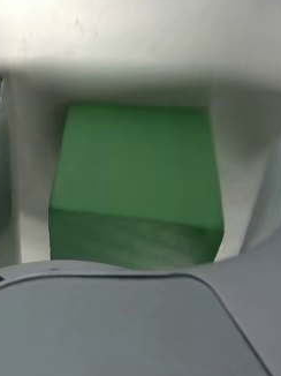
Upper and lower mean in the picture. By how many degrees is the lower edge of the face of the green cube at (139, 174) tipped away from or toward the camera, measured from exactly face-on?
Toward by 42°
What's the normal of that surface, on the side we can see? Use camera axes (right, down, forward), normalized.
x=0.11, y=-0.64, z=-0.76
